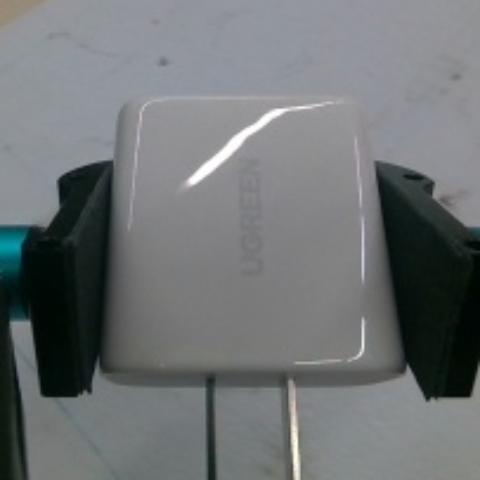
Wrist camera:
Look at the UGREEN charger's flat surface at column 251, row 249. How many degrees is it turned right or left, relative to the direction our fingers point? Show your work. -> Normal (right, down, forward): (0.01, -0.30, -0.96)
Fingers: (-0.08, -0.38, 0.92)
Result: 5° left
